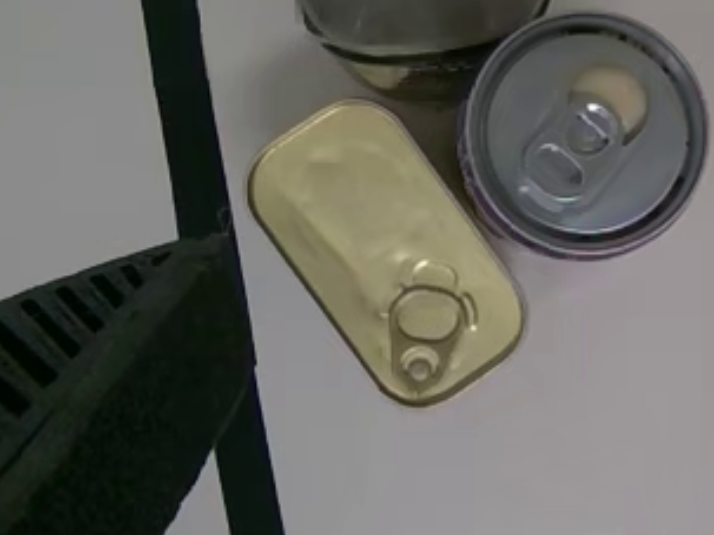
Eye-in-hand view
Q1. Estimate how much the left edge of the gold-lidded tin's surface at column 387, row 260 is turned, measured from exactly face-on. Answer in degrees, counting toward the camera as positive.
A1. -8

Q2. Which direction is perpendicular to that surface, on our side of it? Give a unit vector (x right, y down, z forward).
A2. x=-0.16, y=0.08, z=-0.98

